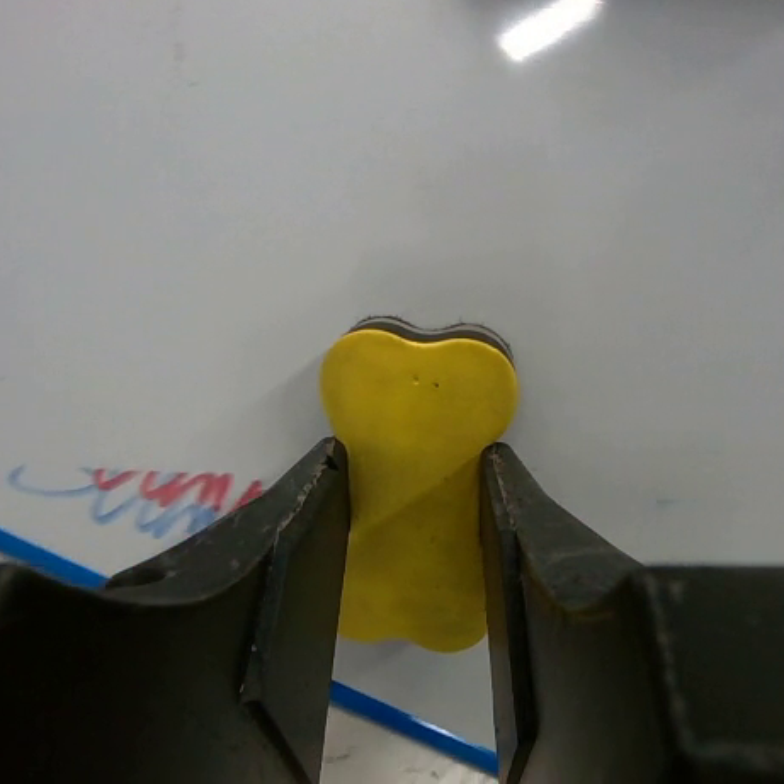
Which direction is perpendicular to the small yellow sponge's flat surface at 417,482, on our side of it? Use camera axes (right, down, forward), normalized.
[-0.11, 0.27, -0.96]
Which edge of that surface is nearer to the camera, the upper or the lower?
Upper
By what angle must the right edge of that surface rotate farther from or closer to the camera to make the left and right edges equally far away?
Turn it farther from the camera by 5°
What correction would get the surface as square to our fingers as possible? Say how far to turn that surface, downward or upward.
Turn it down by 36°
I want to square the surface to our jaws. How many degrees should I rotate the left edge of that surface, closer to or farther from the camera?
Turn it closer to the camera by 2°
